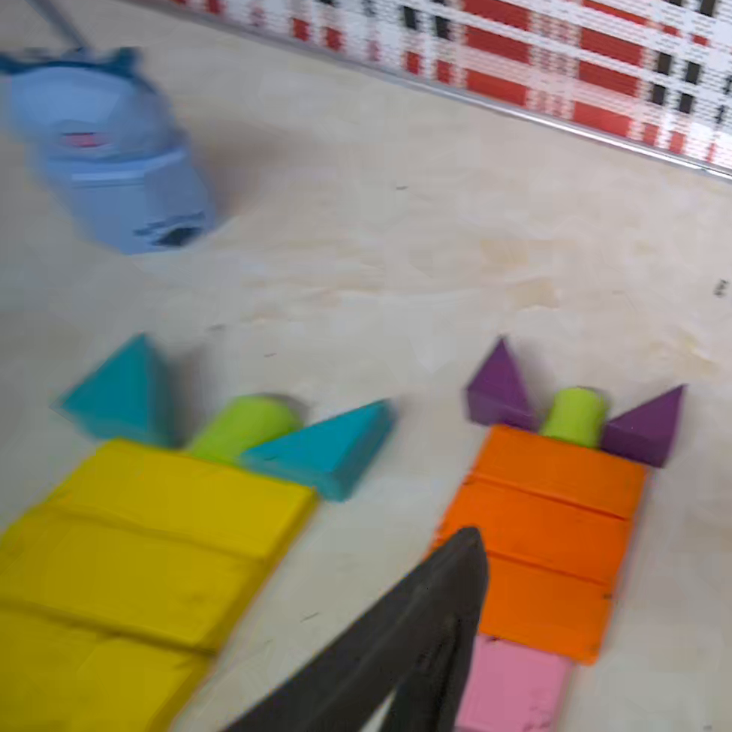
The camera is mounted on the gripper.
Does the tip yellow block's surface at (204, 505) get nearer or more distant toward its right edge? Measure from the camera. nearer
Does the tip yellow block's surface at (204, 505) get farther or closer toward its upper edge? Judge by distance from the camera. farther
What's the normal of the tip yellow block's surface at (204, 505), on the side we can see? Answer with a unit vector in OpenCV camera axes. (-0.20, -0.56, -0.80)
